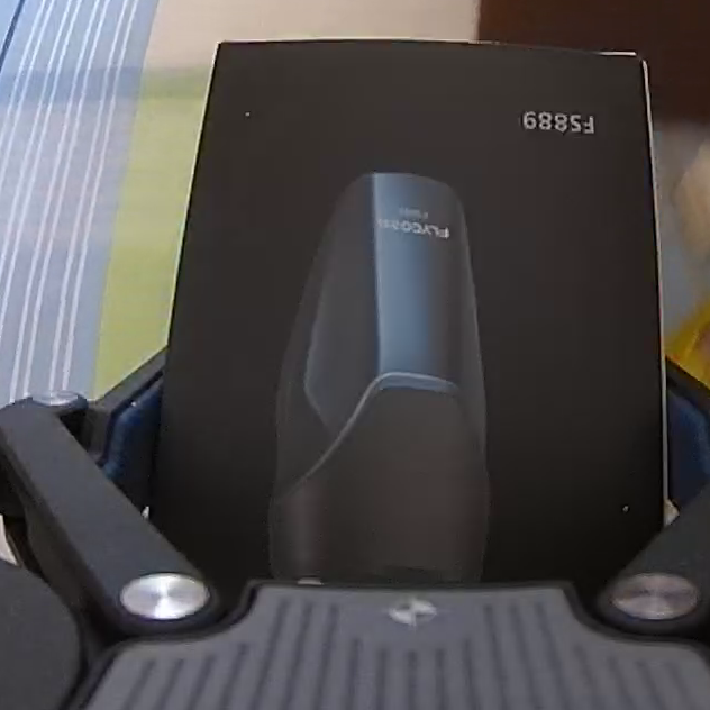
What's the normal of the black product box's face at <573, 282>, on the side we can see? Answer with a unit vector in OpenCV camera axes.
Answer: x=-0.08, y=-0.17, z=-0.98
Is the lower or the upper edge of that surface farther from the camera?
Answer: Upper
